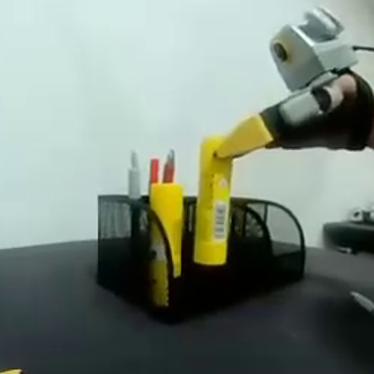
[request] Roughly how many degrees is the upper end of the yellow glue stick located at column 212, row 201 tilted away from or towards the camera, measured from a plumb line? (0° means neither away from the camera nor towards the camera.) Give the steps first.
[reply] Ends: upper column 213, row 137; lower column 211, row 265
Axis, lower to upper (right, down, forward): [0.01, -1.00, -0.04]
Up: [0.04, -1.00, 0.01]
Result: Towards by 3 degrees
